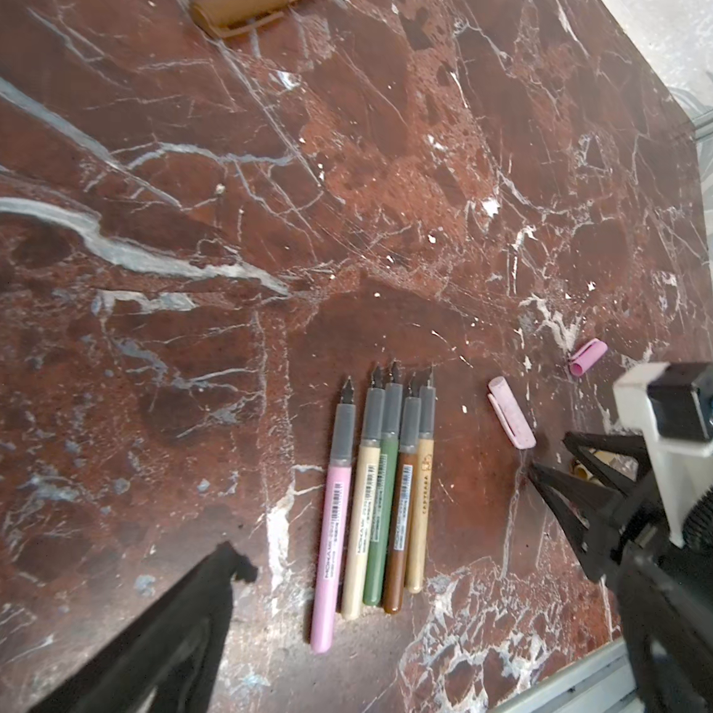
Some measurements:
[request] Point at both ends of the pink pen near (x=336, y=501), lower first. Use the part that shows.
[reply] (x=320, y=652) and (x=348, y=377)
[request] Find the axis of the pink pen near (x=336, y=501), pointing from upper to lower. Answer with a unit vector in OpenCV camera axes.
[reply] [-0.10, 0.97, -0.21]
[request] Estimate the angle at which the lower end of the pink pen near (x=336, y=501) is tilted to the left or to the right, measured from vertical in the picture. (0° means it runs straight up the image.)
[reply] Left by 6 deg
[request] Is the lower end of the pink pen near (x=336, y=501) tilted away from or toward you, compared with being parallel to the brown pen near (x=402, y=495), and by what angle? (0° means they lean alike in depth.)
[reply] Away by 1 deg
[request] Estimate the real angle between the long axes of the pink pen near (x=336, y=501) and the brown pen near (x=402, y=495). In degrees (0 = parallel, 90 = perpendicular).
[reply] 3 deg
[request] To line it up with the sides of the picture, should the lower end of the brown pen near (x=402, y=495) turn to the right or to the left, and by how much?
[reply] Turn it right by 6 deg
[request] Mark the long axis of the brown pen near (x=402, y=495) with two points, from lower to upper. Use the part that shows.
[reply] (x=391, y=613) and (x=412, y=393)
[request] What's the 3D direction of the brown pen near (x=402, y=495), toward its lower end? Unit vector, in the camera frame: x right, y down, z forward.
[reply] [-0.14, 0.96, -0.23]
